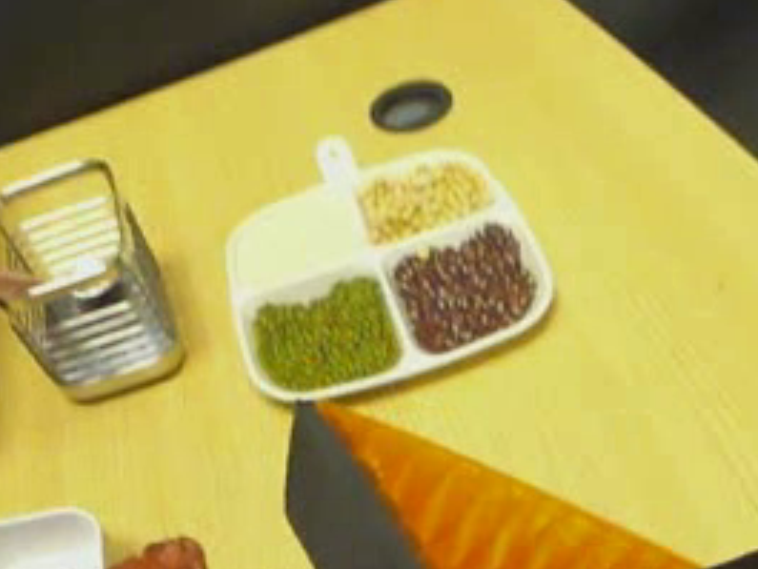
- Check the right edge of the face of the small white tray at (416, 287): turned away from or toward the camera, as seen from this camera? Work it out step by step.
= Normal (right, down, forward): (-0.21, -0.60, -0.77)
Result: Toward.
